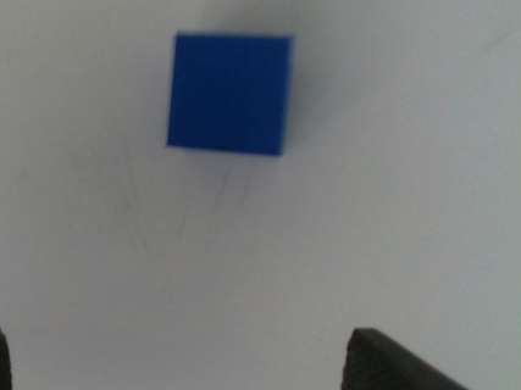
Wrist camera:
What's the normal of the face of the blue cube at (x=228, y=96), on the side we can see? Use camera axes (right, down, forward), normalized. x=-0.09, y=0.01, z=-1.00
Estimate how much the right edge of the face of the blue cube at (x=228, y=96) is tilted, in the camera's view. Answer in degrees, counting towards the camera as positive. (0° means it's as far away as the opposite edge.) 9
